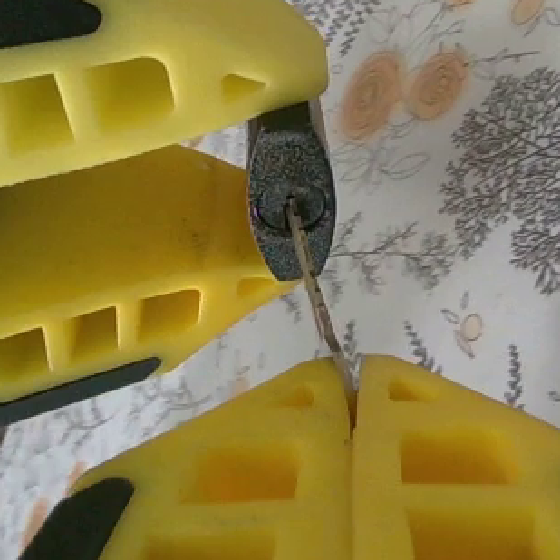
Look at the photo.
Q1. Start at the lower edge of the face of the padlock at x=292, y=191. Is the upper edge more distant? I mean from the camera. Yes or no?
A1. no

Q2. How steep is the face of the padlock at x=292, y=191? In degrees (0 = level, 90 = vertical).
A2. 86°

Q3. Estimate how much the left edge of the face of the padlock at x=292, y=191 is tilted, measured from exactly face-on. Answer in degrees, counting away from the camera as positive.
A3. -7

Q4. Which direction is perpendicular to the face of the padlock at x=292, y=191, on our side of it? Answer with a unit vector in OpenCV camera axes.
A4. [0.09, 0.72, -0.69]

